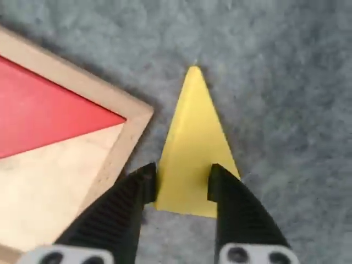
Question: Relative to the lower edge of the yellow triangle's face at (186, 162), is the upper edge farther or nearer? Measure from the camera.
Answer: nearer

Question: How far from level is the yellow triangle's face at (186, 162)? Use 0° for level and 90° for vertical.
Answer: 8°

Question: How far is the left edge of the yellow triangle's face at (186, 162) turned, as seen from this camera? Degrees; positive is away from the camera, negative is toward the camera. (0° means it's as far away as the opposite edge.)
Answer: -14

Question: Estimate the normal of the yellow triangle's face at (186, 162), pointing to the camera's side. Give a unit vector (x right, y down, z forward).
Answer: x=0.19, y=0.25, z=-0.95

